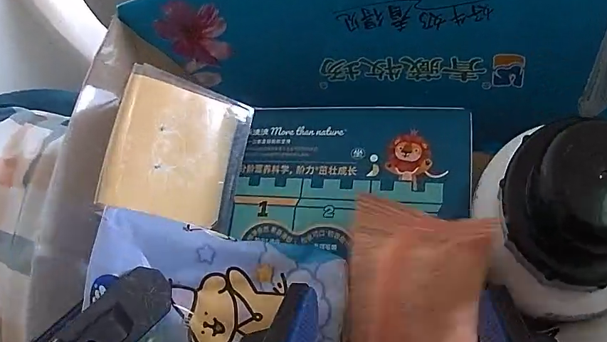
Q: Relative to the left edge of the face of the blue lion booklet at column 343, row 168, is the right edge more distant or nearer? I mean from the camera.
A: Nearer.
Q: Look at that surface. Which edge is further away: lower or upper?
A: The upper edge.
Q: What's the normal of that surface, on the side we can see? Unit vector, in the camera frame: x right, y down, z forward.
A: x=-0.24, y=-0.36, z=-0.90
